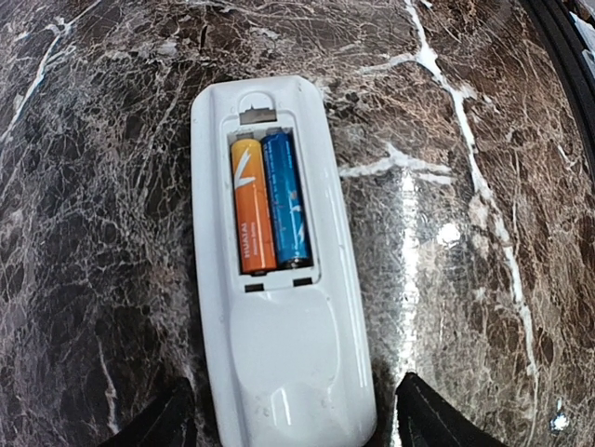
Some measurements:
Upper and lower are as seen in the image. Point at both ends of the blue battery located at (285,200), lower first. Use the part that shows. (296,267) and (275,132)
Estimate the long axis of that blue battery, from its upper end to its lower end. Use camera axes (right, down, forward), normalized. (0.16, 0.96, -0.24)
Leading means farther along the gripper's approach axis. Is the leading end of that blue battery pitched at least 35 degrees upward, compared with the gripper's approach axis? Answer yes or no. yes
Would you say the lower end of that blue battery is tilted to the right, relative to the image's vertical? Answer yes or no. yes
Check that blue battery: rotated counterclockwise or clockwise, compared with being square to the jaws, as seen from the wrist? CCW
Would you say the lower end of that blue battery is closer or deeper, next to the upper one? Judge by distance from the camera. closer
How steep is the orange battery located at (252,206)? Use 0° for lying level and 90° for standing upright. 1 degree
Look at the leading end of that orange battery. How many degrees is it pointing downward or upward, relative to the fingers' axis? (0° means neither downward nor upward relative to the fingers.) 52 degrees up
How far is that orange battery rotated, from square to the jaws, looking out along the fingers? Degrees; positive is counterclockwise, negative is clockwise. 8
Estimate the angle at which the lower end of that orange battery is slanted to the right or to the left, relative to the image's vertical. 5 degrees right
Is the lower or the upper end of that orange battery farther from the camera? upper
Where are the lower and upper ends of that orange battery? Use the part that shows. (259,273) and (246,138)
